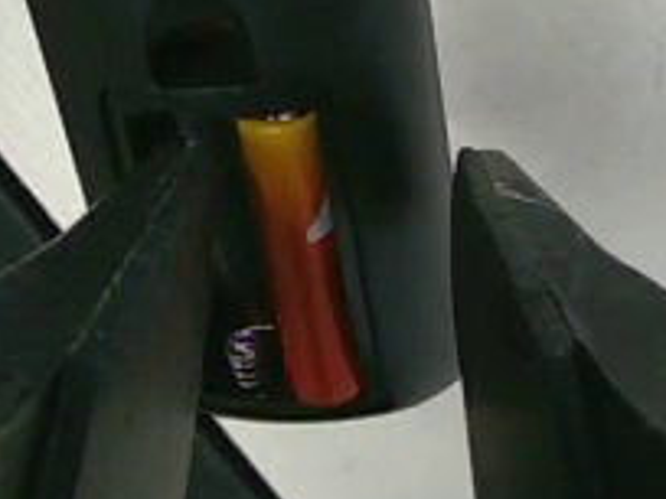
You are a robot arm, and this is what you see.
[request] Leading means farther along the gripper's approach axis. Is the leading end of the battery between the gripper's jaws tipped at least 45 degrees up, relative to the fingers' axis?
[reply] Yes.
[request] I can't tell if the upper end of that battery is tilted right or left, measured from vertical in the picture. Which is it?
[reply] Left.
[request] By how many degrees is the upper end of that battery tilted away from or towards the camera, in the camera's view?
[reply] Towards the camera by 35 degrees.
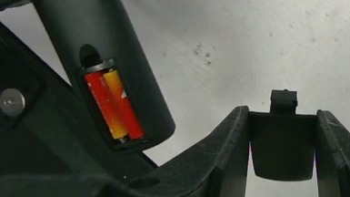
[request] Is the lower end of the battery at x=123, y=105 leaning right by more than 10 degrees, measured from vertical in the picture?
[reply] Yes.
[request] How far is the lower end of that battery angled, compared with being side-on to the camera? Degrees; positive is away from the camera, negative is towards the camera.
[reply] 10
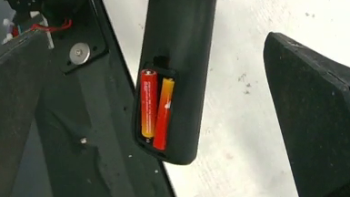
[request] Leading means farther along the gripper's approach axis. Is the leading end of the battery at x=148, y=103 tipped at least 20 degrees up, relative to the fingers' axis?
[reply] Yes.
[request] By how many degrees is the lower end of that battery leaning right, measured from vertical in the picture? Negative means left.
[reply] 0
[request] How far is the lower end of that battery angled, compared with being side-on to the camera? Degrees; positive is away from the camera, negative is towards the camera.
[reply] 17
